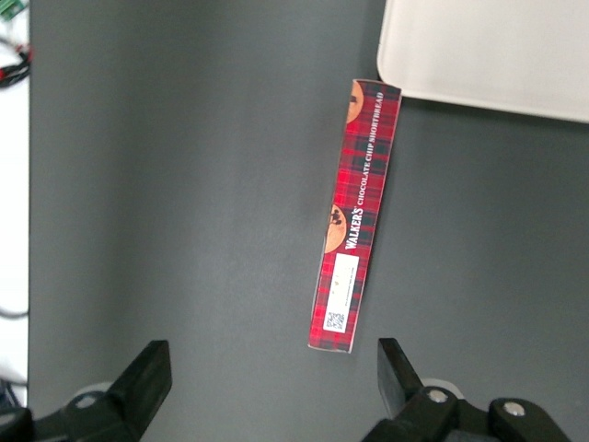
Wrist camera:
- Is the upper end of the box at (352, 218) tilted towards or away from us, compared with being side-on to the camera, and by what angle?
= 8° towards
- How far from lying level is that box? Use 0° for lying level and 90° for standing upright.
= 0°
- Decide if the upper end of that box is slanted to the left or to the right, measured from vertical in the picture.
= Right
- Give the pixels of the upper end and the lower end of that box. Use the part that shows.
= (377, 81) and (328, 351)
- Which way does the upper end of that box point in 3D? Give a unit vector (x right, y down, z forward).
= [0.15, -0.98, -0.15]
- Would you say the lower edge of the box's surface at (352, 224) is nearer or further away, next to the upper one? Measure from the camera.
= Further away
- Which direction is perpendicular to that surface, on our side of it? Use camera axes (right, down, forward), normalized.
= [-0.08, 0.14, -0.99]
